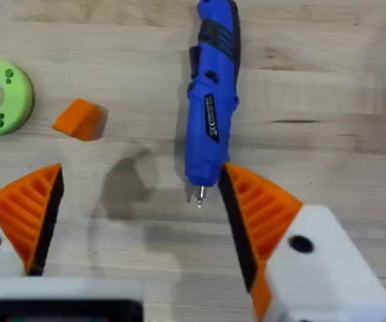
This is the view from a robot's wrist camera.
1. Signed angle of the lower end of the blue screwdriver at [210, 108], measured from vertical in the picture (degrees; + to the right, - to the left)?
-6
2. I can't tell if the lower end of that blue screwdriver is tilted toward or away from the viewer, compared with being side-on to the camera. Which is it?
Toward
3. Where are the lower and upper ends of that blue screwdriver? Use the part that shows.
[199, 207] and [222, 0]
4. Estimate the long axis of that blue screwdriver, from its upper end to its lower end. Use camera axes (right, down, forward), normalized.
[-0.11, 0.99, -0.07]
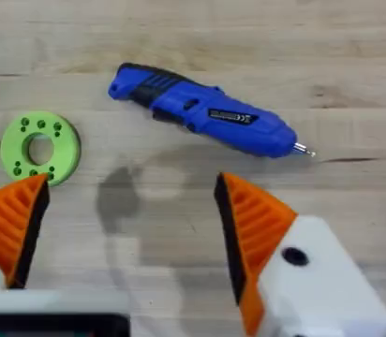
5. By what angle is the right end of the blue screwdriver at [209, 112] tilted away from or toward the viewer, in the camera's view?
Away by 2°
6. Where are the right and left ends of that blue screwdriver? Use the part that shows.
[314, 155] and [115, 73]
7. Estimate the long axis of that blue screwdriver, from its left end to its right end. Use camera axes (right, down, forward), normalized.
[0.91, 0.41, 0.06]
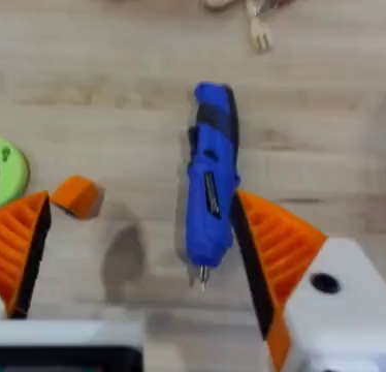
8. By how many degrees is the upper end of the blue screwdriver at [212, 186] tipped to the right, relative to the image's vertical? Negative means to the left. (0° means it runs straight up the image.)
4
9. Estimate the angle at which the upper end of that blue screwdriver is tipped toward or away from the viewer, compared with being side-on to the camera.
Away by 18°
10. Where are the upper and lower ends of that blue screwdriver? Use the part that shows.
[219, 83] and [204, 290]
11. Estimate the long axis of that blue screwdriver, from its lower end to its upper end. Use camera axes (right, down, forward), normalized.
[0.08, -0.95, 0.29]
